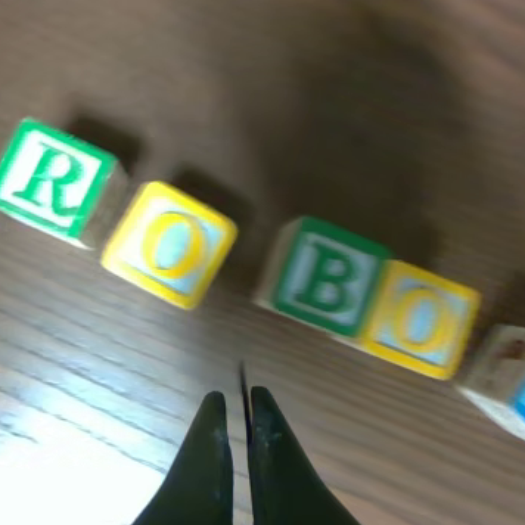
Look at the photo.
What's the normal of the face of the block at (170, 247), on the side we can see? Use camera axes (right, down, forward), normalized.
x=0.14, y=-0.05, z=-0.99
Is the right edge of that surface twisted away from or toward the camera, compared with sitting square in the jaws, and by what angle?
4 degrees away from the camera
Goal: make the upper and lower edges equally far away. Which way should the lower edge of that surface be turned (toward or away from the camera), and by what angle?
turn it 5 degrees away from the camera
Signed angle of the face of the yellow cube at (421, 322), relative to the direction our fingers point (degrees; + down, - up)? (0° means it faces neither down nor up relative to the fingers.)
-29
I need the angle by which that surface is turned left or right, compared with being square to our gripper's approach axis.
6 degrees right
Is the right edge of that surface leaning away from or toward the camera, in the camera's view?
away from the camera
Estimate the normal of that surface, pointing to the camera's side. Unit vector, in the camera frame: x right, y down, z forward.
x=0.16, y=-0.07, z=-0.98
